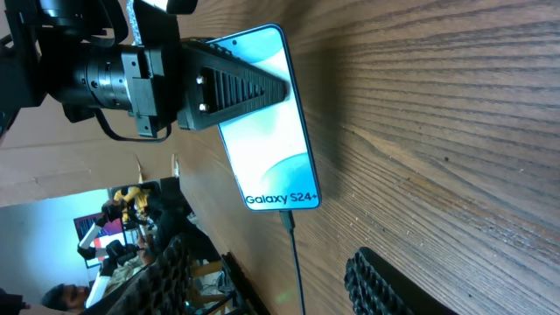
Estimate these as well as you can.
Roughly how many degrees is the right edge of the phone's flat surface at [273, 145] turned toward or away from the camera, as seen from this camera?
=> toward by 20 degrees
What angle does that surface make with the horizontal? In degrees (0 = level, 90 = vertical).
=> 40 degrees
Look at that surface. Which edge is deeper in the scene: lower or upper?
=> lower
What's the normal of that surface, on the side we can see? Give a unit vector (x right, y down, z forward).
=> (-0.29, 0.46, -0.84)
